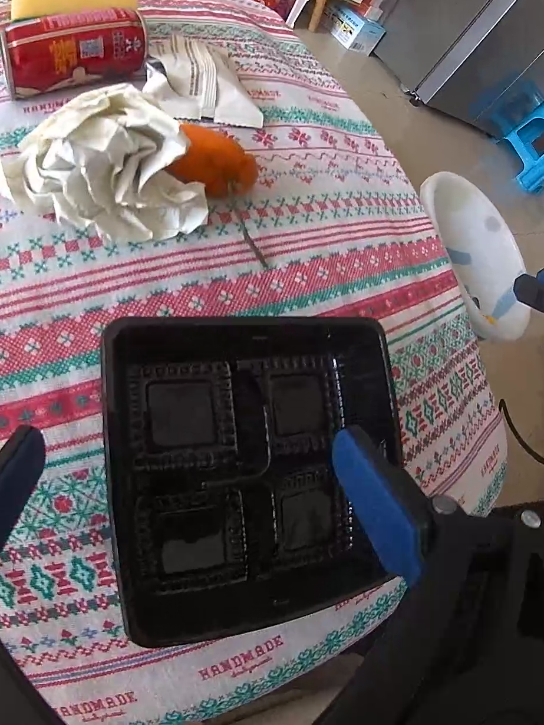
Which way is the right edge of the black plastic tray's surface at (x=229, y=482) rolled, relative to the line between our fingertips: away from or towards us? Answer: Away.
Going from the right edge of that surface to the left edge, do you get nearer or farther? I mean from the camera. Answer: Nearer.
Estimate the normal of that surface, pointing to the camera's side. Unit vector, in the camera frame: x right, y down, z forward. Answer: [0.42, -0.21, -0.88]
